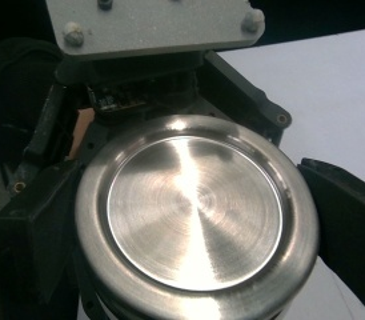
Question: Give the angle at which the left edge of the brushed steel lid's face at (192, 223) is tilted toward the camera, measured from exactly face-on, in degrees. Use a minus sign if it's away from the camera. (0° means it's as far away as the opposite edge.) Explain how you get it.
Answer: Normal (right, down, forward): [0.07, -0.55, -0.83]
Result: 6

